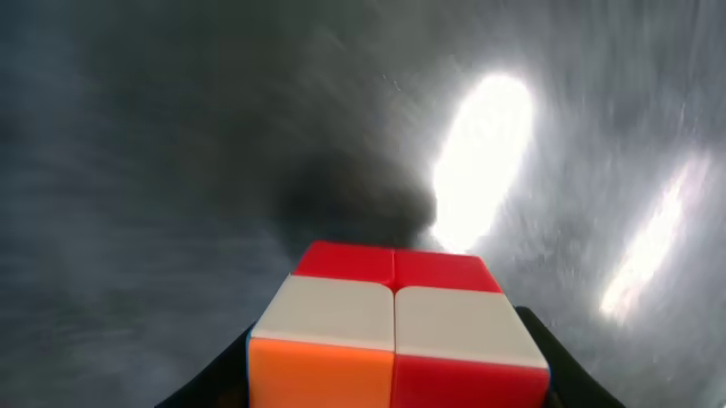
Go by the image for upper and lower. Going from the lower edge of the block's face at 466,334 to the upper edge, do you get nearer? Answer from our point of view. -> nope
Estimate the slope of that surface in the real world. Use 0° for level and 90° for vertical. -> 88°
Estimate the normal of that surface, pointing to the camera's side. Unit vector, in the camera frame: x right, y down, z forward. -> [0.06, -0.95, -0.31]
